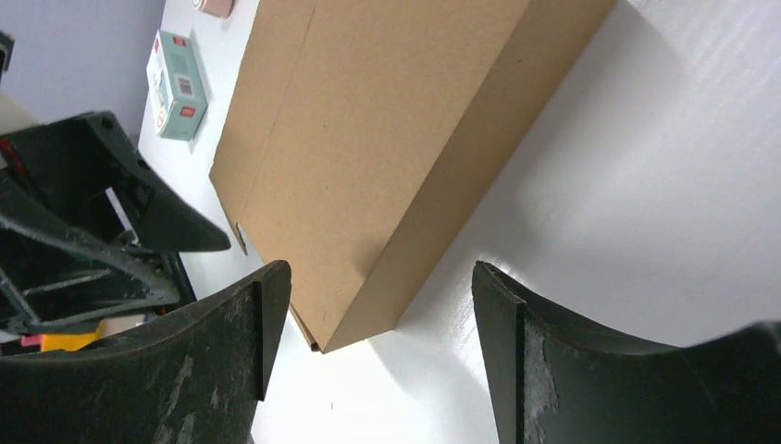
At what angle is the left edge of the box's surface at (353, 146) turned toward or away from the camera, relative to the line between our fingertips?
42 degrees away from the camera

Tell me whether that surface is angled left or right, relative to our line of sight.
left

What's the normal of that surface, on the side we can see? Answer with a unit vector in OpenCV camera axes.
(-0.69, 0.02, -0.73)

